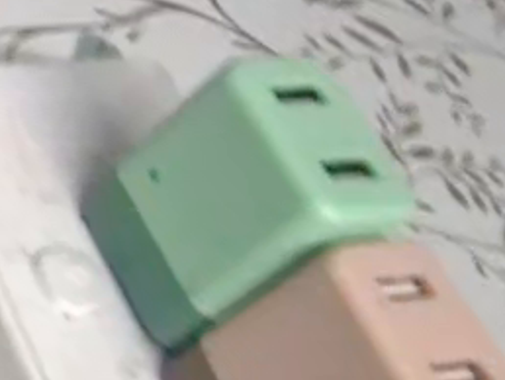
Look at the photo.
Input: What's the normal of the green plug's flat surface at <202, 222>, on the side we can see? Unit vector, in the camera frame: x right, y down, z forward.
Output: [-0.65, 0.04, -0.76]
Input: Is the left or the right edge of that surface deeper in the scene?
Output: The left edge.
